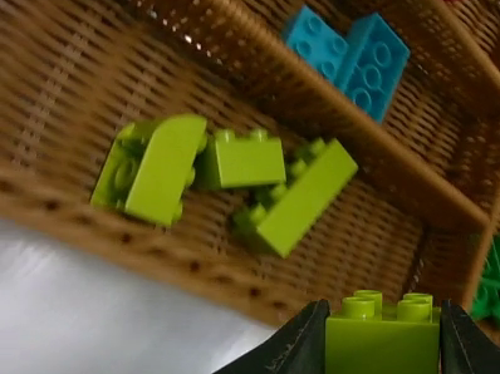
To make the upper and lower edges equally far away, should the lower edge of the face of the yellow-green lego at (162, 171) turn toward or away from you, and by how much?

Turn it away from me by 5 degrees.

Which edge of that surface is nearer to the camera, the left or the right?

Left.

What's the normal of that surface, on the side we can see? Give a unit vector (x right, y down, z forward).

(0.57, -0.06, -0.82)

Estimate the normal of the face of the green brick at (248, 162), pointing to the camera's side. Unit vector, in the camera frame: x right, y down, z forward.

(0.42, -0.08, -0.91)

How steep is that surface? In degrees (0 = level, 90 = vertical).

3 degrees.

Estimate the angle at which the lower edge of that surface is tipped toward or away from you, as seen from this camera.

Toward by 7 degrees.

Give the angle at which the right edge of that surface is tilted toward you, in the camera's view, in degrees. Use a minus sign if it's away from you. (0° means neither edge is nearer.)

-25

